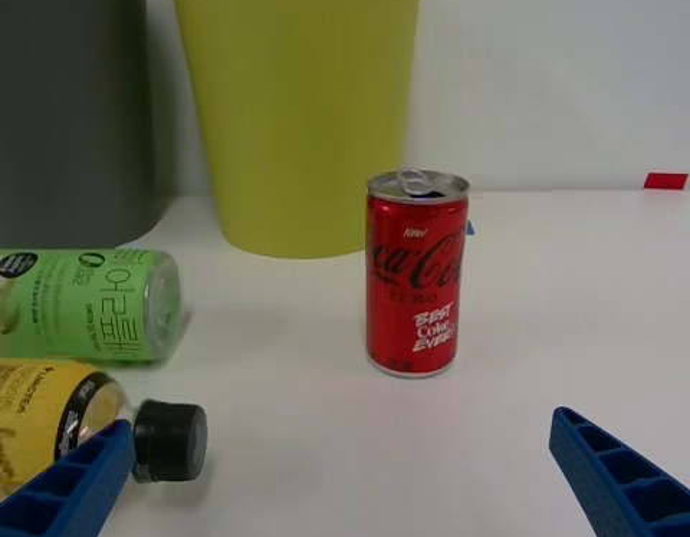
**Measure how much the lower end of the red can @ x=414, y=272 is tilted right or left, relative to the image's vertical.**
1° right.

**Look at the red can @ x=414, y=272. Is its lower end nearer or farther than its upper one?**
Farther.

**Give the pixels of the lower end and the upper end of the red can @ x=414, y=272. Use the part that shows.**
x=415, y=375 and x=413, y=170

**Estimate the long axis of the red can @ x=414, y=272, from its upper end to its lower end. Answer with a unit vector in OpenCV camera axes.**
[0.06, 0.90, 0.43]

